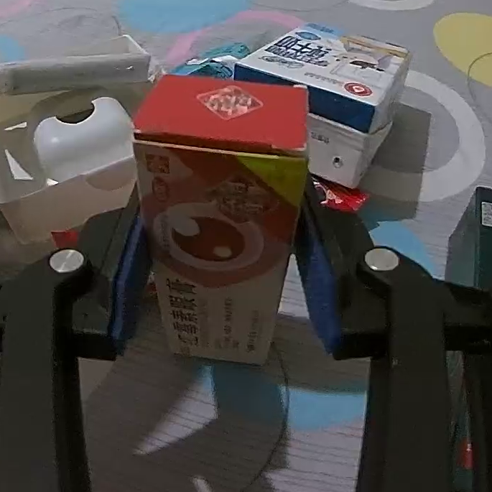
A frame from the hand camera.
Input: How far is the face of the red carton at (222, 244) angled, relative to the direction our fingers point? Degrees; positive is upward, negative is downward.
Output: -15
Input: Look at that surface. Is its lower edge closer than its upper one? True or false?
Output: false
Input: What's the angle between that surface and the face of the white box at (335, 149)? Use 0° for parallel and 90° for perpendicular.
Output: 27°
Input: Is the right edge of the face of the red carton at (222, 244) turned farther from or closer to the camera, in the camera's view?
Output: closer
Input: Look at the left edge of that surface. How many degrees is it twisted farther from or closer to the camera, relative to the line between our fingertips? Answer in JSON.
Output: {"direction": "farther", "degrees": 7}
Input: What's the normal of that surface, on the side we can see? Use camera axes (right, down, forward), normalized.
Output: (-0.09, 0.79, -0.61)
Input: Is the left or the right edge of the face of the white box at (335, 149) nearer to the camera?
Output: right
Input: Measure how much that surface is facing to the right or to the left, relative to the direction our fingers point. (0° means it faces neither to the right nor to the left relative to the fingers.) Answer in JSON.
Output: {"direction": "left", "degrees": 33}
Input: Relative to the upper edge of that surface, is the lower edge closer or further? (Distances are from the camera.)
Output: further
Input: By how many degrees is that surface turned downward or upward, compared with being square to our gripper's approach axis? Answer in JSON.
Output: {"direction": "down", "degrees": 6}
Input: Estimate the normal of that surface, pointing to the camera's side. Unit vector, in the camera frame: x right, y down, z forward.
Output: (-0.51, 0.58, -0.63)
